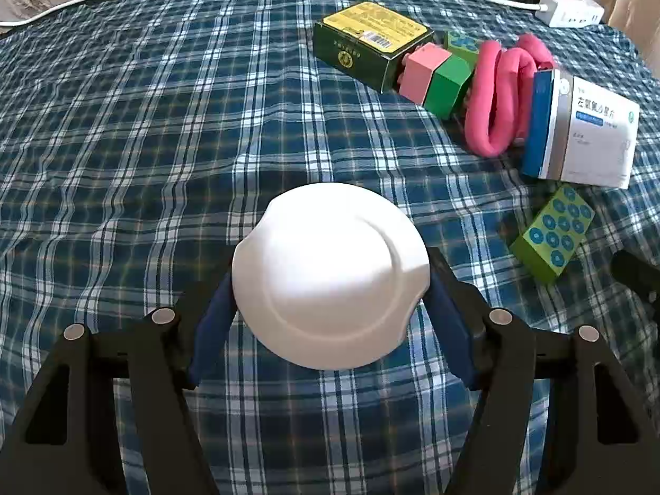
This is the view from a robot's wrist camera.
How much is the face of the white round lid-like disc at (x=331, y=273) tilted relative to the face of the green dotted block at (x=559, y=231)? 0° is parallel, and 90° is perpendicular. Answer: 6°
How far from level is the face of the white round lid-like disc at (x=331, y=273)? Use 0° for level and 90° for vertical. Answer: 6°
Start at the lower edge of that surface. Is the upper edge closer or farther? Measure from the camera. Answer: farther
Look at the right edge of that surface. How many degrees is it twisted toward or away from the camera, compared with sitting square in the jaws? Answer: away from the camera by 1°
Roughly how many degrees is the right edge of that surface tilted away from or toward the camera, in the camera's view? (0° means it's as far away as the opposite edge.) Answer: away from the camera by 2°
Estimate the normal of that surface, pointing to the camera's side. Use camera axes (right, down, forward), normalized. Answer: [0.03, -0.29, -0.96]
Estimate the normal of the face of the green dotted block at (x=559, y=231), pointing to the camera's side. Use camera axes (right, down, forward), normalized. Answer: [0.03, -0.40, -0.92]
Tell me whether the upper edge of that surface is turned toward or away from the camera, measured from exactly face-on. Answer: away from the camera
